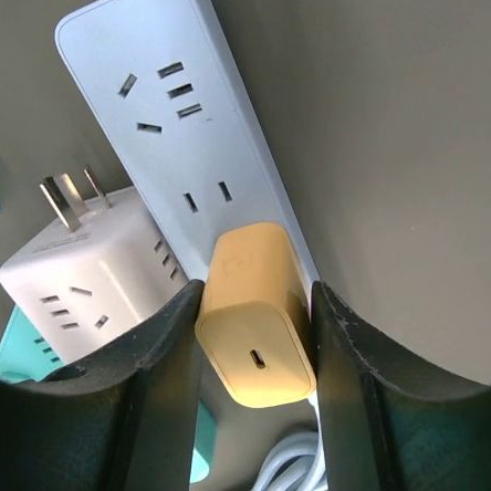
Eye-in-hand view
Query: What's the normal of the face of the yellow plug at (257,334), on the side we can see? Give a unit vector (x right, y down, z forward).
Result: x=-0.11, y=0.47, z=-0.87
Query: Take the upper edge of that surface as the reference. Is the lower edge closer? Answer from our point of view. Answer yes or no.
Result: No.
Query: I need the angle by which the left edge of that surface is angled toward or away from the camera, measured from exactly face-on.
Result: 6° away from the camera.
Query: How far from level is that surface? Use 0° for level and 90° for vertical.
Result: 8°.
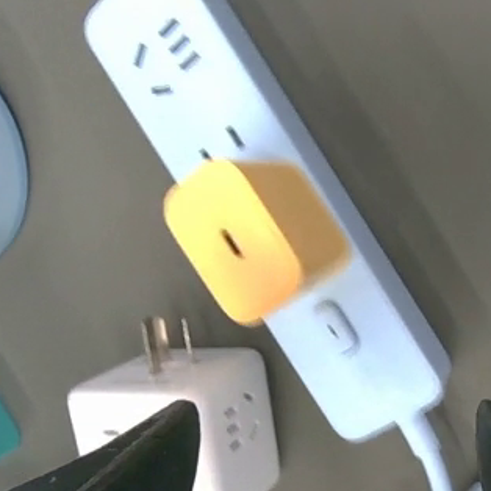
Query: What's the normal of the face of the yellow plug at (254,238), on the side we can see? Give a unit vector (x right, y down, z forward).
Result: x=-0.45, y=0.13, z=-0.88
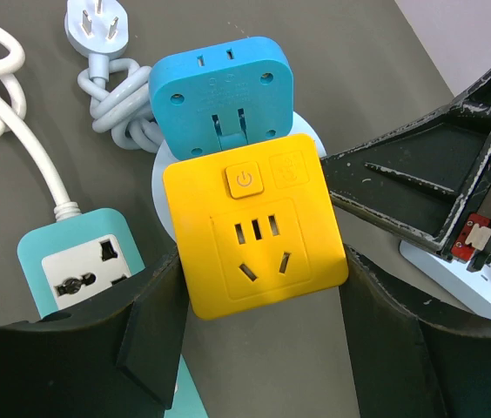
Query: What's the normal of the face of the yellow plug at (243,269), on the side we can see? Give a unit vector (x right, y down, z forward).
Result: x=0.01, y=-0.14, z=-0.99
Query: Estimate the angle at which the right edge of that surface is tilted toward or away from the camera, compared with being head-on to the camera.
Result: 0°.
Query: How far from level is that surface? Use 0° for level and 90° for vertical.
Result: 21°.
